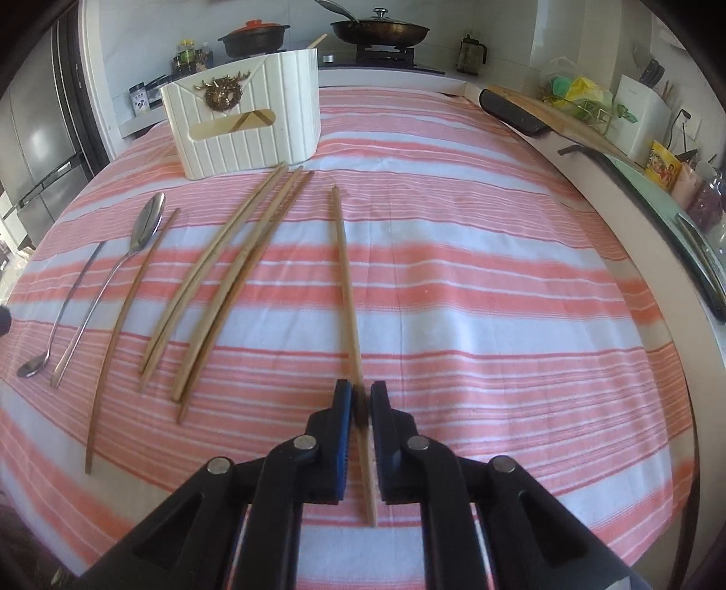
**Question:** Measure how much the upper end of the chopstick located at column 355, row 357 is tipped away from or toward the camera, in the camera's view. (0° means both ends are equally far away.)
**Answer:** 39° away.

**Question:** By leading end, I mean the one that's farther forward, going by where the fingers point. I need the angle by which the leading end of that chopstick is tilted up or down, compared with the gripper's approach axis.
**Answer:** 41° up.

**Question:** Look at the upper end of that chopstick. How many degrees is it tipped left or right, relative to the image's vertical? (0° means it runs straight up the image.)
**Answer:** 7° left.

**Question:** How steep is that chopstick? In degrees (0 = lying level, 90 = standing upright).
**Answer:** 1°.

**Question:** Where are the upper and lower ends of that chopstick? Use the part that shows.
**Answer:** column 336, row 185 and column 375, row 526

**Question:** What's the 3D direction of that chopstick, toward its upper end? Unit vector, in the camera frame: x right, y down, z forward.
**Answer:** [-0.12, -0.78, 0.61]

